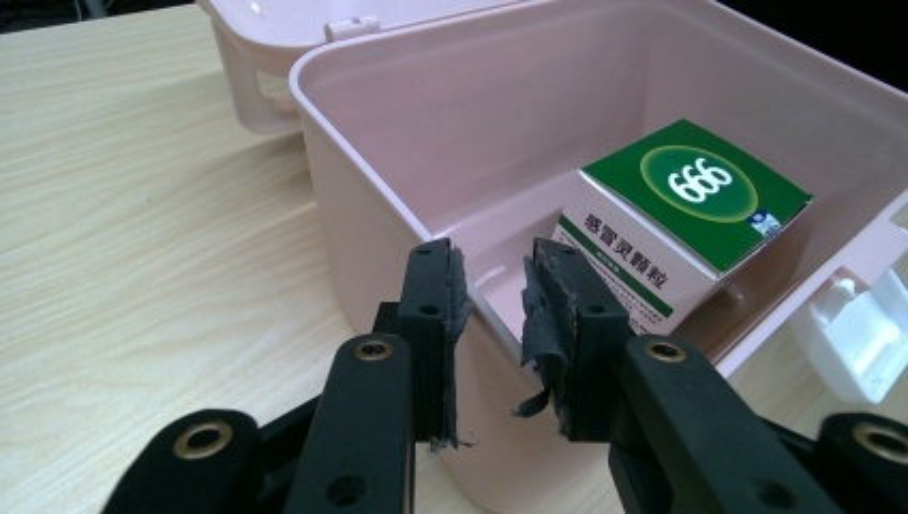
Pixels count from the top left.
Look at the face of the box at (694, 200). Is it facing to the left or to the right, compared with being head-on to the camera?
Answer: Right
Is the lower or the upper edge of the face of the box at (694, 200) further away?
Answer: The upper edge
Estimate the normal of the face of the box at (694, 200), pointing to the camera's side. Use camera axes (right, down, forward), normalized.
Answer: [0.09, -0.61, -0.79]
